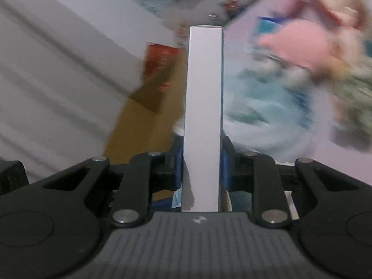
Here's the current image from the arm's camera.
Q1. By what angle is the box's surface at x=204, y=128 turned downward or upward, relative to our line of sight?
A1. Upward by 5°.

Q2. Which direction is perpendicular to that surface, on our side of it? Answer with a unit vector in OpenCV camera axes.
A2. [-0.09, -0.05, -0.99]

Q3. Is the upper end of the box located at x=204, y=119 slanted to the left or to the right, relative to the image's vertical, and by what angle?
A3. To the right by 3°.

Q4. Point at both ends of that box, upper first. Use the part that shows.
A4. x=209, y=26 and x=199, y=212

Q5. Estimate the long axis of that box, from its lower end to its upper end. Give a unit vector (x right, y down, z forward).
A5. [0.06, -1.00, 0.05]

